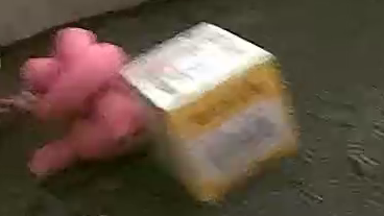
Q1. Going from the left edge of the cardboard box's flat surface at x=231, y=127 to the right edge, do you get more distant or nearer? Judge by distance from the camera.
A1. More distant

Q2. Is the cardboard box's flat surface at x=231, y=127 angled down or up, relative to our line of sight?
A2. Down

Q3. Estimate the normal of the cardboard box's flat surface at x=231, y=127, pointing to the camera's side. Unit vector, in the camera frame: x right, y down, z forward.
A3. x=0.36, y=0.33, z=-0.87

